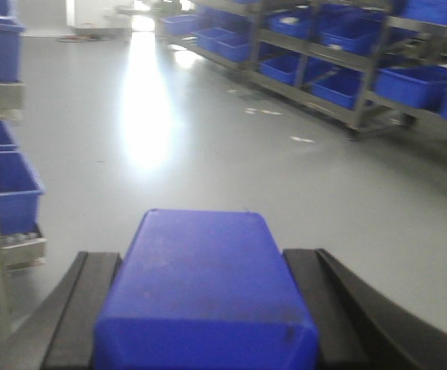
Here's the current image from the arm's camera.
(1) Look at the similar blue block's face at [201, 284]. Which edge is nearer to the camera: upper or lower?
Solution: the lower edge
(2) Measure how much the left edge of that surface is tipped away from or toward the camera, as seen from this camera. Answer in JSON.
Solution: {"direction": "toward", "degrees": 4}
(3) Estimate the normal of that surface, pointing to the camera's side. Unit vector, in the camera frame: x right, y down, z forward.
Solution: [0.06, -0.94, -0.35]
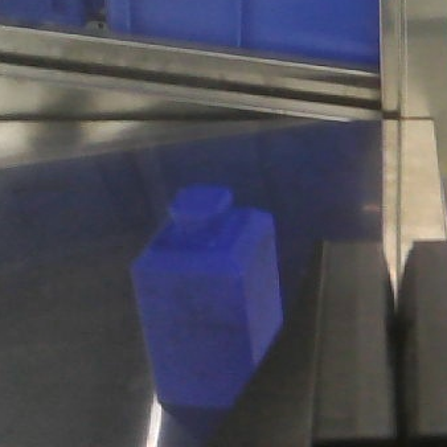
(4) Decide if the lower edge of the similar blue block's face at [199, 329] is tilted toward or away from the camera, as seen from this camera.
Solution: away
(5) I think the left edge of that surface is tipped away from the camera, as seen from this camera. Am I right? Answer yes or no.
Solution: yes
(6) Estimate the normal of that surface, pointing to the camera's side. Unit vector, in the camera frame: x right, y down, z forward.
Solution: [-0.28, 0.50, -0.82]
